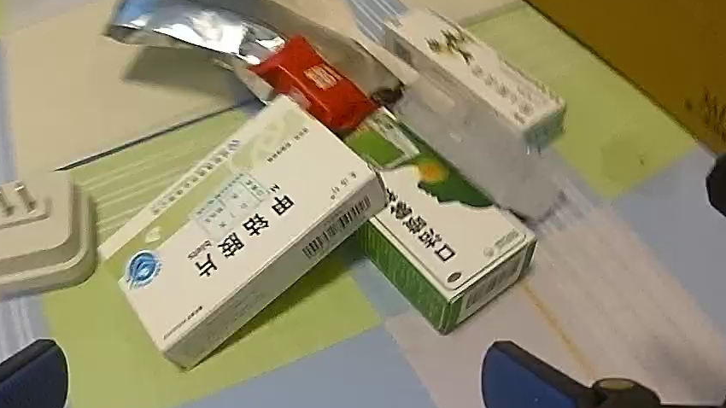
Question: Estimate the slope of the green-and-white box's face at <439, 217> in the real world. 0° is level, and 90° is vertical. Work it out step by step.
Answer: Normal (right, down, forward): [-0.02, -0.64, -0.77]
Up: [0.02, -0.62, -0.79]
Result: 3 degrees

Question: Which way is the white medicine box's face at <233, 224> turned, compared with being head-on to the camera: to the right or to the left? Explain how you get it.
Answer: Normal (right, down, forward): [-0.21, -0.48, -0.85]
Result: left

